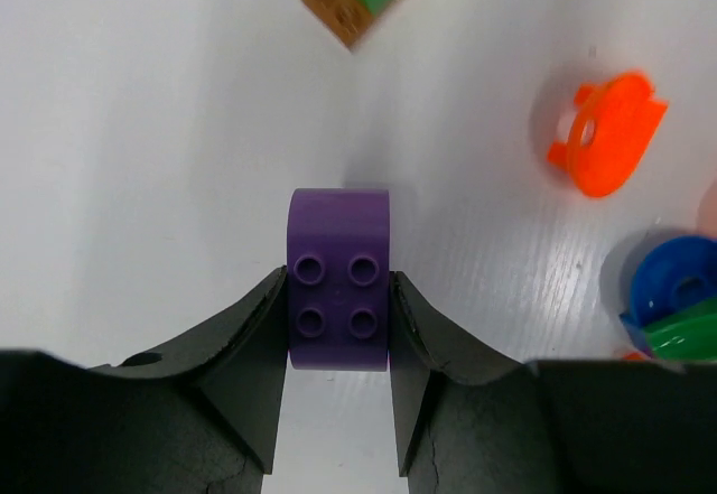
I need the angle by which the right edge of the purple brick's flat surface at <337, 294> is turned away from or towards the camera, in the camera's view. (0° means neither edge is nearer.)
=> towards the camera by 5°
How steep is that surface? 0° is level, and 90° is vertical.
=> 7°
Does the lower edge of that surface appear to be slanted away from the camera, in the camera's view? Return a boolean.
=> true
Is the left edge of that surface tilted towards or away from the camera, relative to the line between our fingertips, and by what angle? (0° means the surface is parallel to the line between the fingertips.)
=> away from the camera by 2°
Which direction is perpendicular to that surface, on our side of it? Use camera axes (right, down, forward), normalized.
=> [-0.05, 0.10, -0.99]
